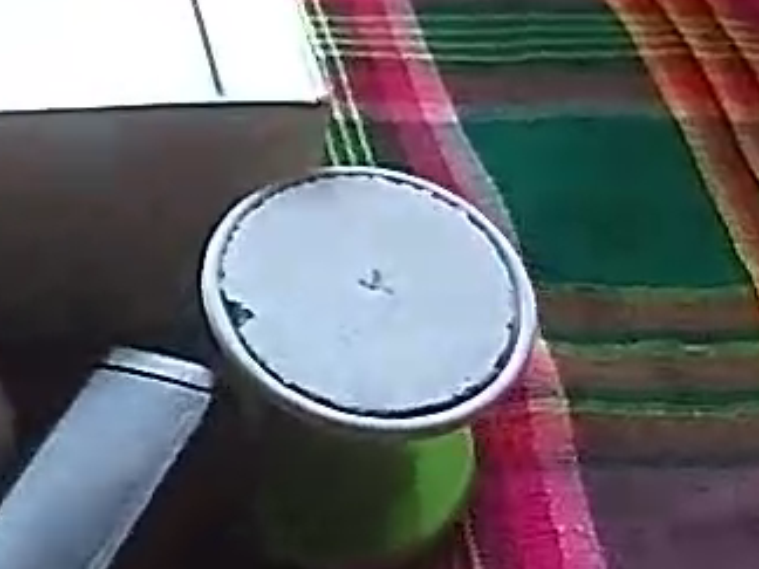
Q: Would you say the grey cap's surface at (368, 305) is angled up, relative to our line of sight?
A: Yes
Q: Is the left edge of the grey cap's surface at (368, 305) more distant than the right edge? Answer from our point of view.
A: No
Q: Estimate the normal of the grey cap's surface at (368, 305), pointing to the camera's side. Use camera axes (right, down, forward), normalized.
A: x=0.21, y=-0.64, z=-0.74
